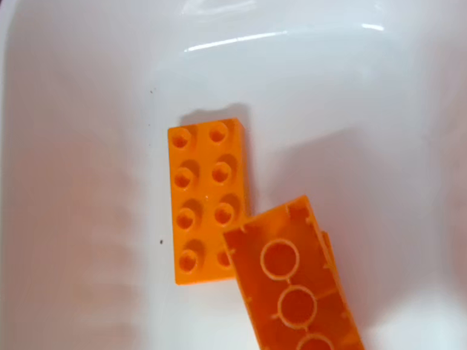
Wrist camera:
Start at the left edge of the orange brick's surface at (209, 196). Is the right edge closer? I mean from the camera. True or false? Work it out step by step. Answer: Normal (right, down, forward): [-0.27, -0.26, -0.93]
Result: true
